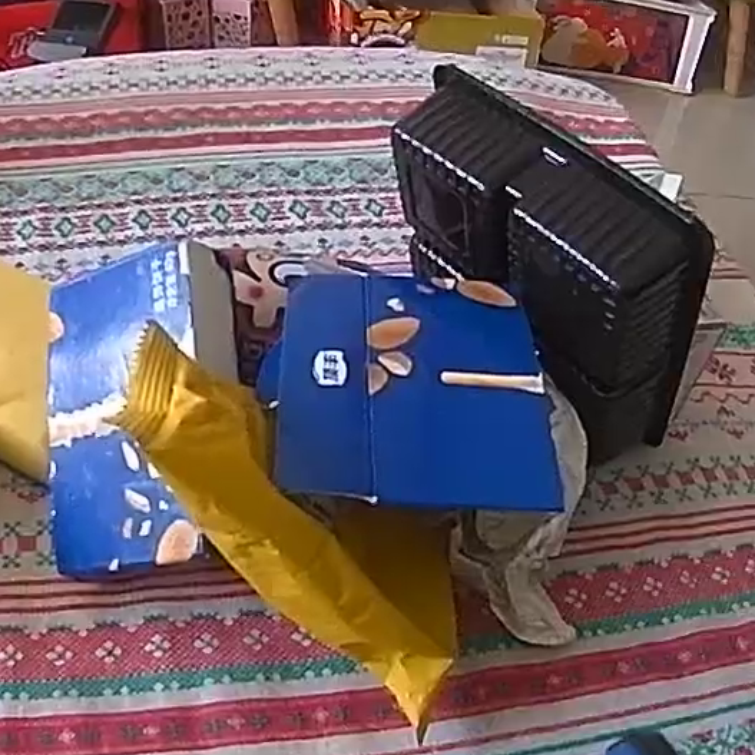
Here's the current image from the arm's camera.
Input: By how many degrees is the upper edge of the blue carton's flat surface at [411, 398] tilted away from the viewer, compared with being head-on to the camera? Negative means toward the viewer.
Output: 46
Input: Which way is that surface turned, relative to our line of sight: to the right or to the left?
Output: Right
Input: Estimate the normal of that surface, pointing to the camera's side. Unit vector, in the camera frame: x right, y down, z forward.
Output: [0.09, -0.73, -0.68]
